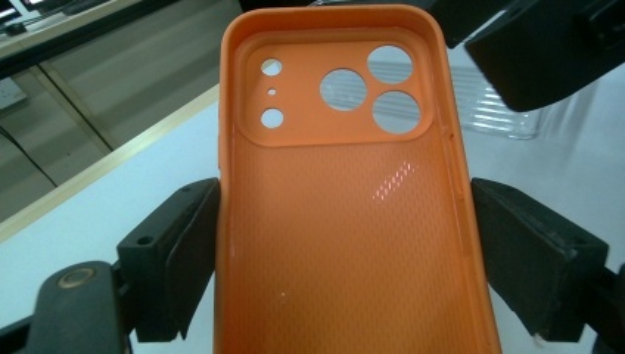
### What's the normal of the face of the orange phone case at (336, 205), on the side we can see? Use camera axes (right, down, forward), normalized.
[0.01, -0.26, -0.97]

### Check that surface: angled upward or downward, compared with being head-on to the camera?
Upward

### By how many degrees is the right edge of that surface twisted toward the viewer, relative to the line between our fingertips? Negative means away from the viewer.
0

